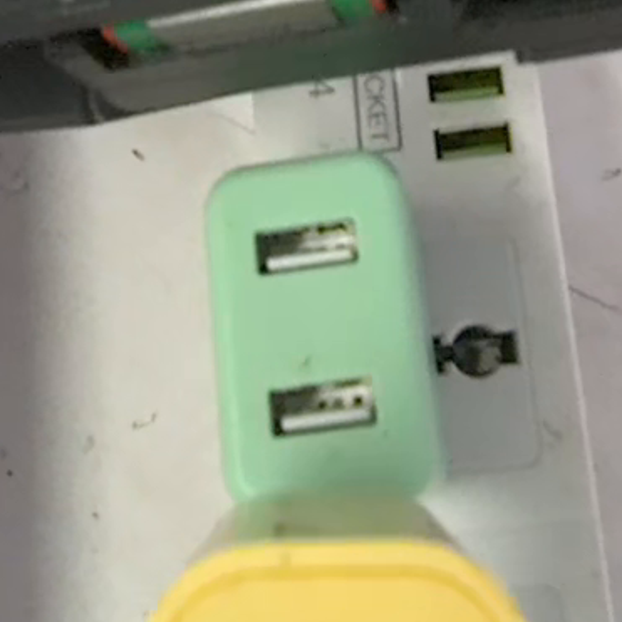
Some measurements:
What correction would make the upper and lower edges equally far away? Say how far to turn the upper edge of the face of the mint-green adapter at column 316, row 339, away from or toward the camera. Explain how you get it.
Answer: Normal (right, down, forward): x=0.01, y=-0.15, z=-0.99
Result: Turn it 7 degrees toward the camera
